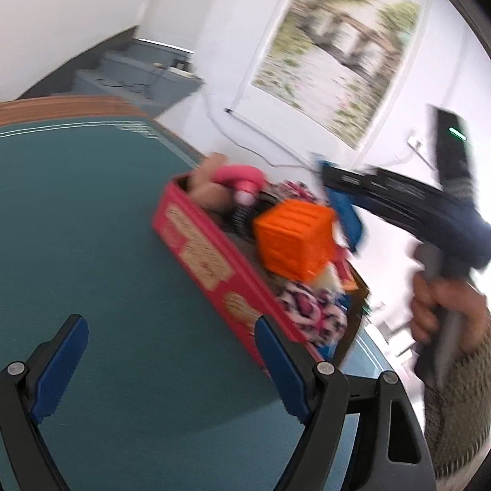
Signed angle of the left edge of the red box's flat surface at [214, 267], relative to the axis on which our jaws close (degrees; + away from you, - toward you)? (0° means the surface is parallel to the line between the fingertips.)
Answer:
49
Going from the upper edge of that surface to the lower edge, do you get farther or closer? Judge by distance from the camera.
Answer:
farther
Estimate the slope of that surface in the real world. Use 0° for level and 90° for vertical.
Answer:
84 degrees
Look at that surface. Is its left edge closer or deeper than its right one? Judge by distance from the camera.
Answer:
deeper
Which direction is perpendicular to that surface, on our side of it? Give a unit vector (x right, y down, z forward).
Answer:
[-0.52, 0.16, -0.84]
